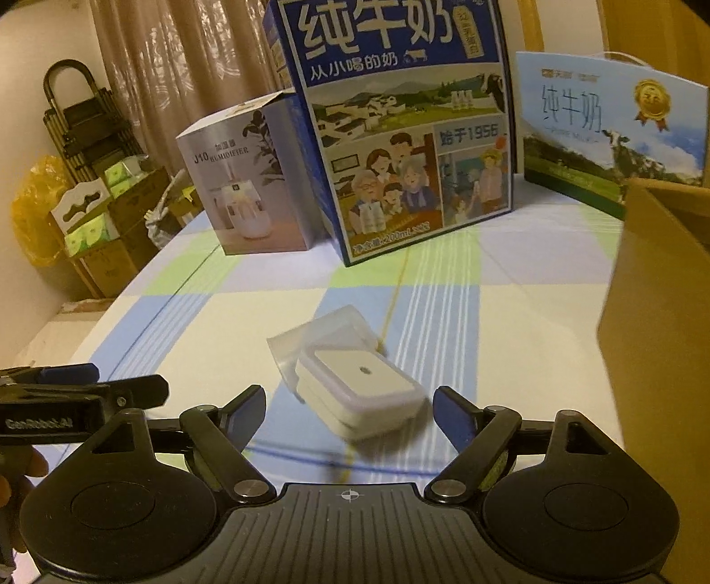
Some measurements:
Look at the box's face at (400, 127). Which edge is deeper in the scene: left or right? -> Right.
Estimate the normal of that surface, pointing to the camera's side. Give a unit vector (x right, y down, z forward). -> [0.30, 0.53, -0.79]
